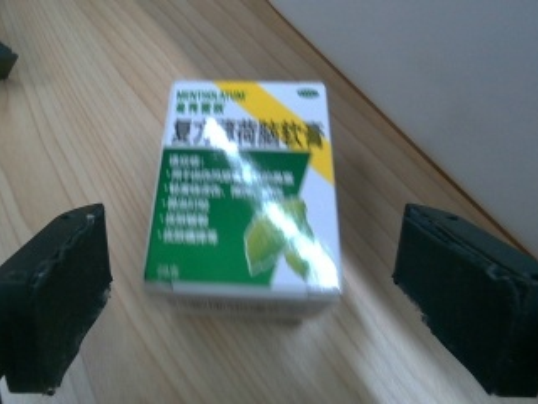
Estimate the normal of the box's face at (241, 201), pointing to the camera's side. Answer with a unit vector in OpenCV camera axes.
(0.08, -0.43, -0.90)
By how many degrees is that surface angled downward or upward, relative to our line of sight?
Up by 26 degrees
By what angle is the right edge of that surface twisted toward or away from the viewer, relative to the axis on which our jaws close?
Toward by 3 degrees
